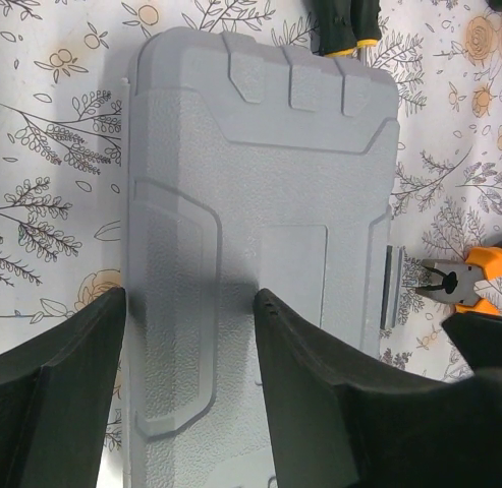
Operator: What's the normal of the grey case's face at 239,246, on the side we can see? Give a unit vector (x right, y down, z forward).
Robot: [0.53, 0.12, -0.84]
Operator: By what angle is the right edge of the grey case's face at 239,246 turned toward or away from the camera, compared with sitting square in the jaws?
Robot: 24 deg away from the camera
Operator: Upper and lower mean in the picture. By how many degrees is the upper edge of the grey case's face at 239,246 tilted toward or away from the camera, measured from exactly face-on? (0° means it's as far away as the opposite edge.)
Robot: 9 deg toward the camera
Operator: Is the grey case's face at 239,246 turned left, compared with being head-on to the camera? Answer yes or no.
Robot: no
